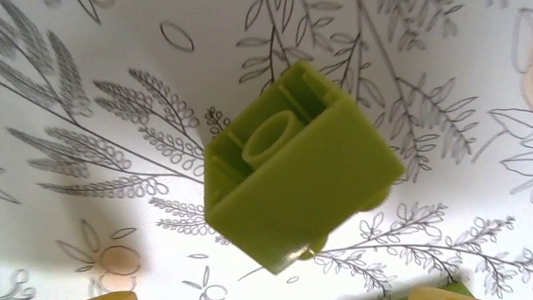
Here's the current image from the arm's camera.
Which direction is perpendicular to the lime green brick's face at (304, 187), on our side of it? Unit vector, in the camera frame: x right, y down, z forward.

[0.11, 0.35, -0.93]

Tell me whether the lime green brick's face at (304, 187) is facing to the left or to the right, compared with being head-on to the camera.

to the right

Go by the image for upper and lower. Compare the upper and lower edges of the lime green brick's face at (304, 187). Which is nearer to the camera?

the upper edge

